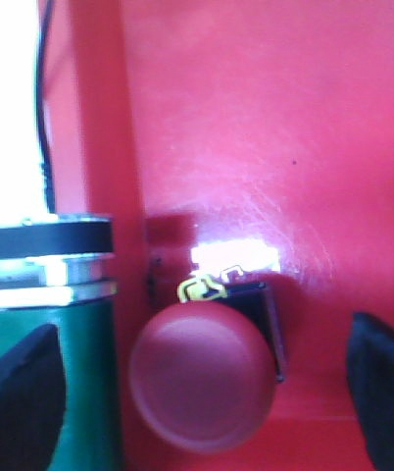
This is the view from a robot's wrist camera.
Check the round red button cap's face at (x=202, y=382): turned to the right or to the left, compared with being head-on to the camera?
To the left
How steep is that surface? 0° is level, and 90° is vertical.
1°
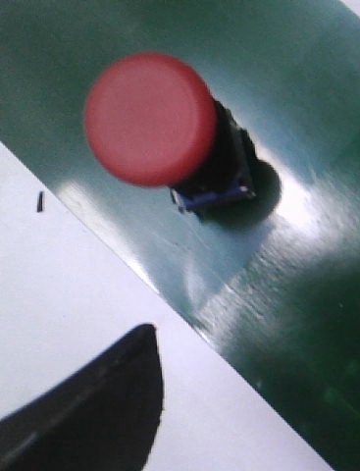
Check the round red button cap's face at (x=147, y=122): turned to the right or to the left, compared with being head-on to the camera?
To the left
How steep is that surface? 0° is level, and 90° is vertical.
1°
